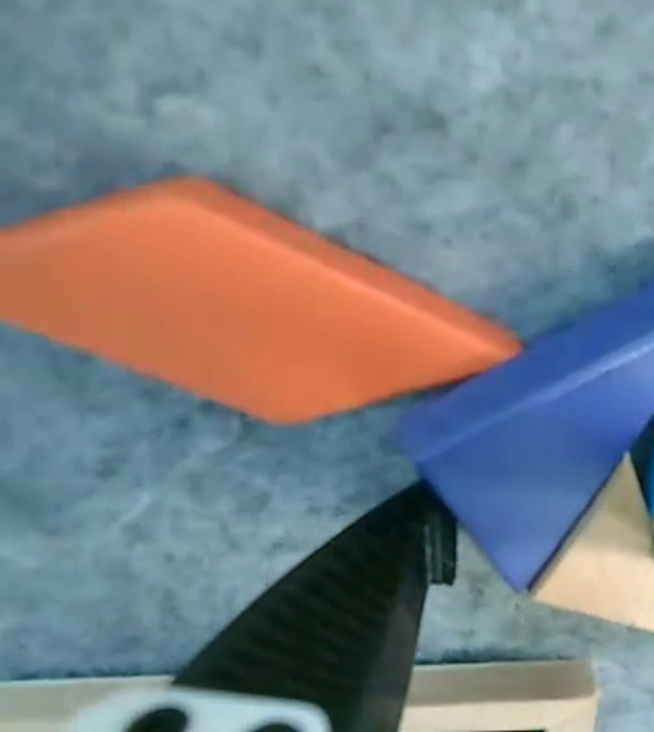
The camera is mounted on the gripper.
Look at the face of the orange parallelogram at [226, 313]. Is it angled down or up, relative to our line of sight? down
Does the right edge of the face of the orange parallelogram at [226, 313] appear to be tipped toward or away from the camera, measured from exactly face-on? toward
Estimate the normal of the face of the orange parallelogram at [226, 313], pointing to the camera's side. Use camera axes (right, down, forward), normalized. [-0.13, 0.51, -0.85]
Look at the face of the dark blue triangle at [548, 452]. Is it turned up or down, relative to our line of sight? down
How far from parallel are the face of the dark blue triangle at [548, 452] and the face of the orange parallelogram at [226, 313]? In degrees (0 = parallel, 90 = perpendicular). 16°
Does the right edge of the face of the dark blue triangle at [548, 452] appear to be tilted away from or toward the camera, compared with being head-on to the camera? away
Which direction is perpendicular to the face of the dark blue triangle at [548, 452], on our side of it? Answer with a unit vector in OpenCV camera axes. [0.10, 0.64, -0.76]
